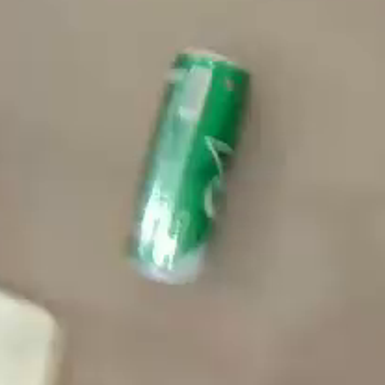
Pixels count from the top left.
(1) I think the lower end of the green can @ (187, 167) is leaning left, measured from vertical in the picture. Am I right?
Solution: yes
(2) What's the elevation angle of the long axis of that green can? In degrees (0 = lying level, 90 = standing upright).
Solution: 0 degrees
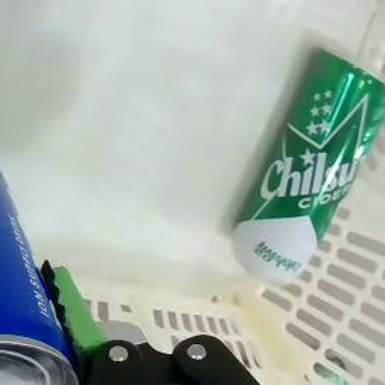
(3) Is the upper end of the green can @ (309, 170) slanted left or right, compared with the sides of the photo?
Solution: right
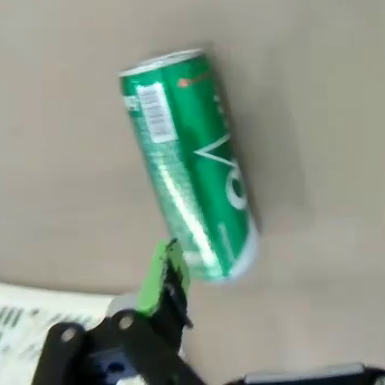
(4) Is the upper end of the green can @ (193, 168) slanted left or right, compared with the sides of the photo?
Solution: left
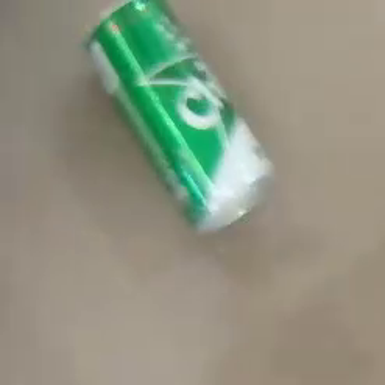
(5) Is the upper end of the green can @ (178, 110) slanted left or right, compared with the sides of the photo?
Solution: left
